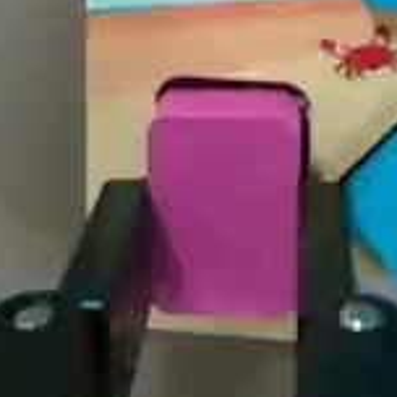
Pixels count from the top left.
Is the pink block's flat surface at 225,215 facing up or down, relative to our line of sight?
Down
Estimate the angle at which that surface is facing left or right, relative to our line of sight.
1° left
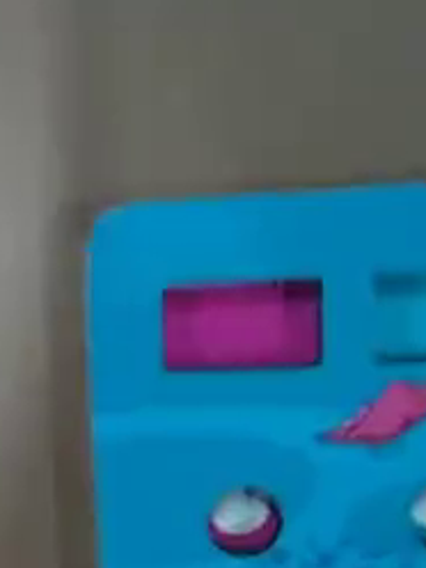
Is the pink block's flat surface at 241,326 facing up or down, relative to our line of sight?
Down
